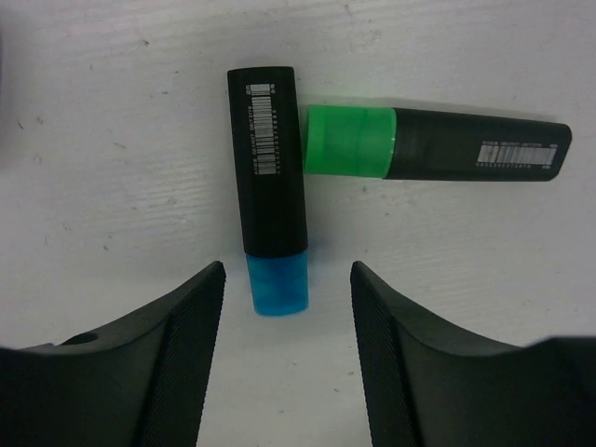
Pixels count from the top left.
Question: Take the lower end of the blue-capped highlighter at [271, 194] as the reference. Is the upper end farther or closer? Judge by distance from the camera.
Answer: Closer

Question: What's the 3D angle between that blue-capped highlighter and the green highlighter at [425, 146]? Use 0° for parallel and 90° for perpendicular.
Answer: 82°

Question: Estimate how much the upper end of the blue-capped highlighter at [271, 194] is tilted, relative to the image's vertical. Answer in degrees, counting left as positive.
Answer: 6

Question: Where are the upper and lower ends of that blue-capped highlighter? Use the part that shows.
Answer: [257, 67] and [284, 314]

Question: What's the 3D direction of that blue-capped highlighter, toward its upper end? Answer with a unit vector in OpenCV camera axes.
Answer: (-0.08, -0.92, -0.39)

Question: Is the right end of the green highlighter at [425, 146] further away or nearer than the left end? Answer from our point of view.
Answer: Further away

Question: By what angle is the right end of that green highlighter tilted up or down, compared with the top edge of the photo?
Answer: Down by 3°

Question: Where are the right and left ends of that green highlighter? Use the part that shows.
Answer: [567, 155] and [306, 140]

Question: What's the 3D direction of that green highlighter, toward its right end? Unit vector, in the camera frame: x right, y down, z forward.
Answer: (1.00, 0.03, 0.08)

